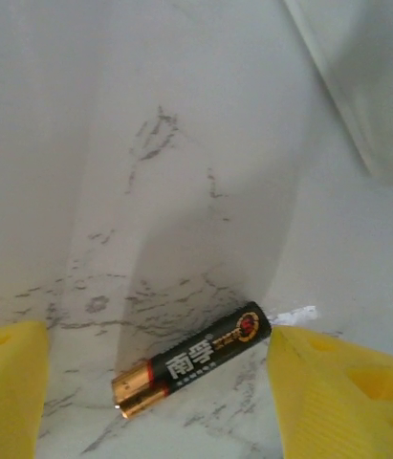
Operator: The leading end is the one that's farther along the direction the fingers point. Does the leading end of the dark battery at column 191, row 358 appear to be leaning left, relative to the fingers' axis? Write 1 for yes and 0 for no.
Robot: 0
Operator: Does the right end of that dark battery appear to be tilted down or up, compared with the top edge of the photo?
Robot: up
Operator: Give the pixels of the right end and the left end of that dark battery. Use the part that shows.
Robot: column 265, row 314 and column 113, row 404
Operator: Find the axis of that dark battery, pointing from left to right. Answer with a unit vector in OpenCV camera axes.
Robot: (0.86, -0.50, 0.13)
